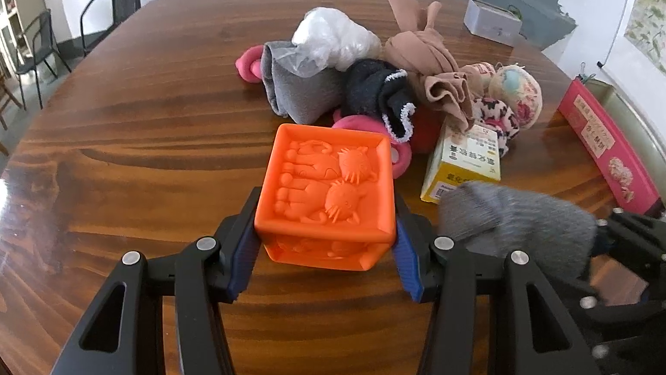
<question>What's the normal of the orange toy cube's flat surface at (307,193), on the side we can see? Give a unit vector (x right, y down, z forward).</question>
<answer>x=0.06, y=-0.52, z=-0.85</answer>
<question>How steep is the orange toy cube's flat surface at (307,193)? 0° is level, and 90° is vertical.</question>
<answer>2°</answer>
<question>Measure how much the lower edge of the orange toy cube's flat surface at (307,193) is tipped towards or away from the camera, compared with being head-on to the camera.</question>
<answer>towards by 30°</answer>
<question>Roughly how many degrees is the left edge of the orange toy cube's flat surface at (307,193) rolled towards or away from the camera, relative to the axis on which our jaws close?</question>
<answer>towards by 1°</answer>
